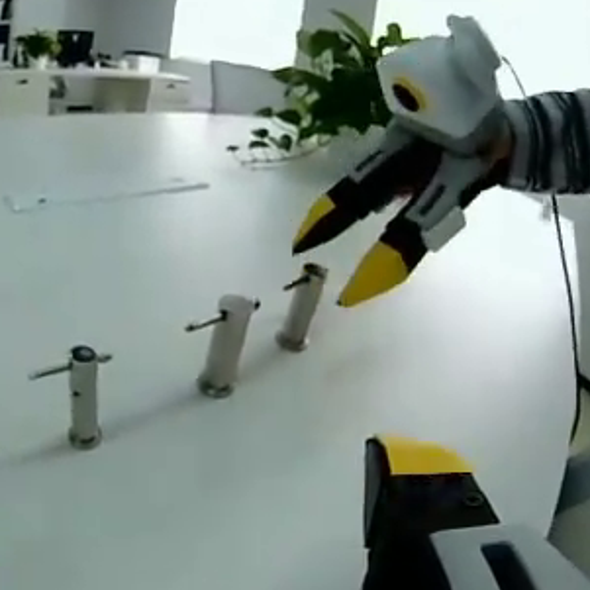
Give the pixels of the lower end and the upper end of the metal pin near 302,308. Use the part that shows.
288,350 and 316,266
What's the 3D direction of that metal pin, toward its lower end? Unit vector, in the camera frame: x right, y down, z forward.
(-0.26, 0.85, 0.46)
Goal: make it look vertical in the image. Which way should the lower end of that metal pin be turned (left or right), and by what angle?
turn it right by 18 degrees
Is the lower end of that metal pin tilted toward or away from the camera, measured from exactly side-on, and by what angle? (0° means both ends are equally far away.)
away from the camera by 29 degrees
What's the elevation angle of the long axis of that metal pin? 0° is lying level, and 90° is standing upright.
88 degrees
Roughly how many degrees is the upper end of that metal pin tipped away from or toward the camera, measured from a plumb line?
away from the camera by 2 degrees
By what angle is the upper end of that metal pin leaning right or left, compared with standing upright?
left by 1 degree
